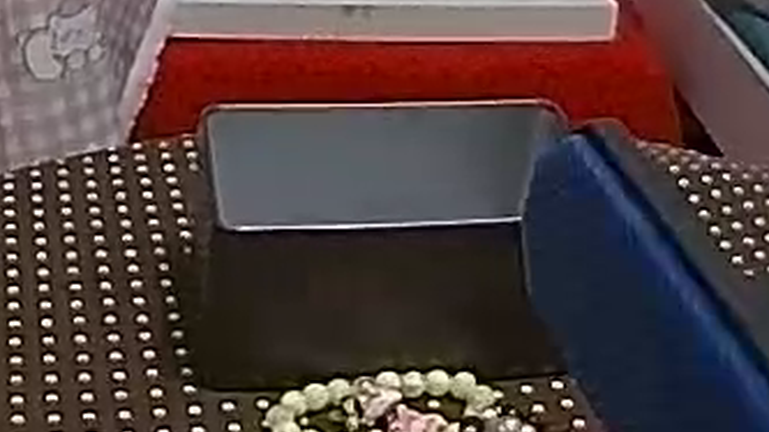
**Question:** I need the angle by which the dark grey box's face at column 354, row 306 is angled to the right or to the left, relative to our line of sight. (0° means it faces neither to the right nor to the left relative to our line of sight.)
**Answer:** 11° to the right

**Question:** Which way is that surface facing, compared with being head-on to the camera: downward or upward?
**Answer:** Downward

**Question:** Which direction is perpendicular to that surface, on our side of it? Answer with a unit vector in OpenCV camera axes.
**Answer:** (0.18, 0.48, -0.86)

